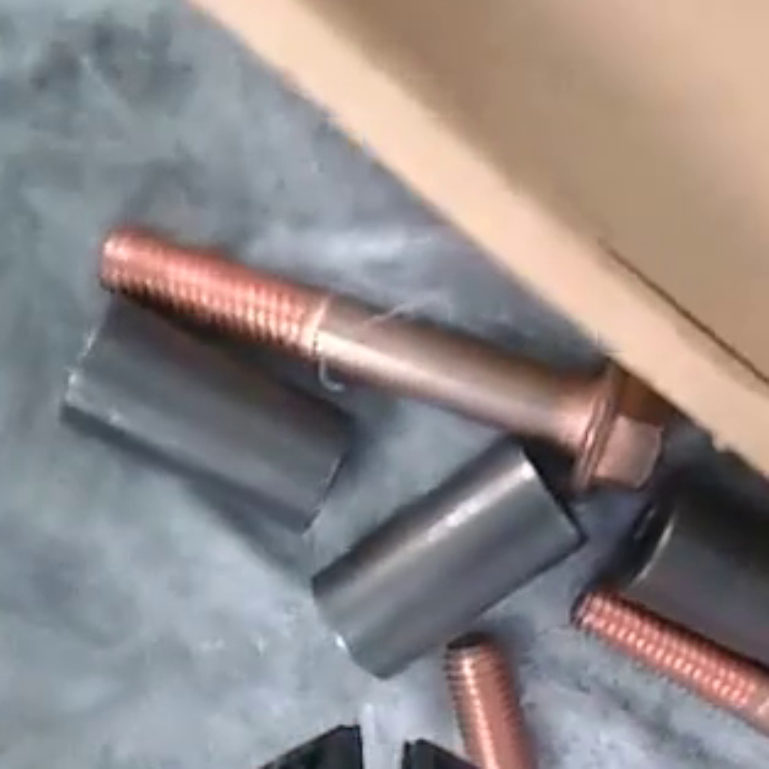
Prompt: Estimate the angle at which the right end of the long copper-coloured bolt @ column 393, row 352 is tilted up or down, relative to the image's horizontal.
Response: 19 degrees down

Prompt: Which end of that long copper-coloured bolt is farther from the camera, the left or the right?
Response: the left end

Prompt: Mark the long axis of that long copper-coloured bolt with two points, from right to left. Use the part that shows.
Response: column 663, row 445 and column 102, row 250

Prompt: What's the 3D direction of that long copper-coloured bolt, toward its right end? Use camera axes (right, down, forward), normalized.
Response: x=0.93, y=0.31, z=-0.17

